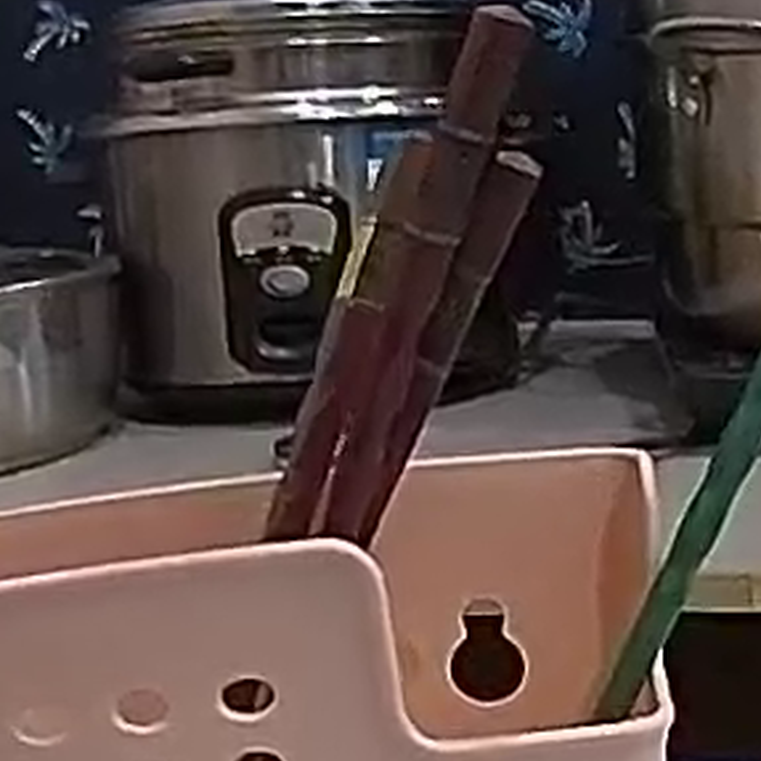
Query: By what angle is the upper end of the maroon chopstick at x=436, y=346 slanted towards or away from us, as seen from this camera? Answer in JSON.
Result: {"direction": "towards", "degrees": 16}
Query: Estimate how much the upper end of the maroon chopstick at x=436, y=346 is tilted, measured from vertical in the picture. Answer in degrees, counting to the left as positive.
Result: -26
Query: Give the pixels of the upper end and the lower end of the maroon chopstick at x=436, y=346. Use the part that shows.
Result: x=530, y=158 and x=345, y=538
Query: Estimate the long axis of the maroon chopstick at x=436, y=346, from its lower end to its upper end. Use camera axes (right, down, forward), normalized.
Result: x=0.38, y=-0.87, z=-0.30
